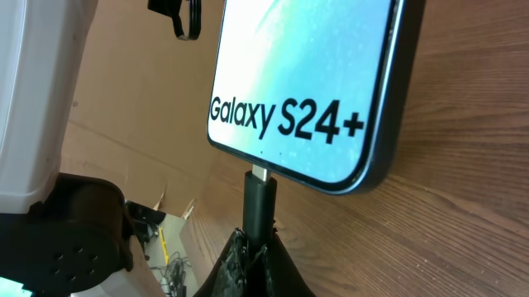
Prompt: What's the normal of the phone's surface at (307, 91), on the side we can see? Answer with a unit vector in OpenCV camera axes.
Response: (-0.74, -0.09, -0.67)

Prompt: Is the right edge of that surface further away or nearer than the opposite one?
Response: Nearer.

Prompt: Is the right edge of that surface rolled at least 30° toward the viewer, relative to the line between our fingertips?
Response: Yes.

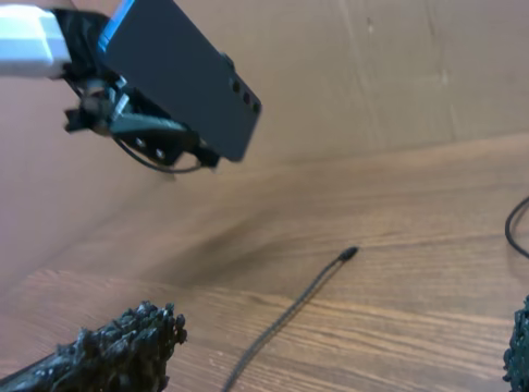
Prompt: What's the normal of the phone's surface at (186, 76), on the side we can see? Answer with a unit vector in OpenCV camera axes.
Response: (0.79, 0.11, -0.61)

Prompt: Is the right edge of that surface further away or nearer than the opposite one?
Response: Further away.

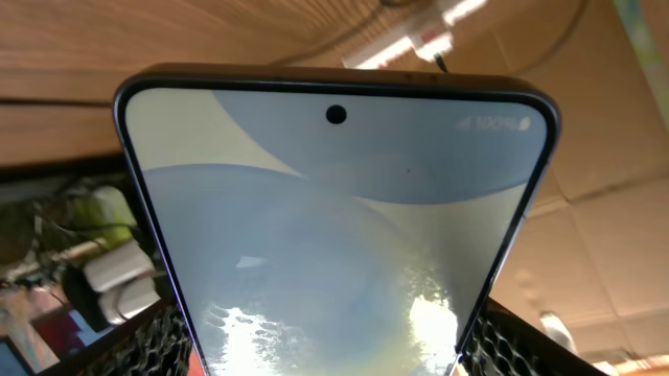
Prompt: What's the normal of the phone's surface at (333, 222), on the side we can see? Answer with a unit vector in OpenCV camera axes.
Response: (-0.01, 0.53, -0.85)

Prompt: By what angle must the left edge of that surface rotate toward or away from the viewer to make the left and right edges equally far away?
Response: Turn it 1° toward the viewer.

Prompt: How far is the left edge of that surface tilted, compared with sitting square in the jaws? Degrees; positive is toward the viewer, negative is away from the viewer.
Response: 0

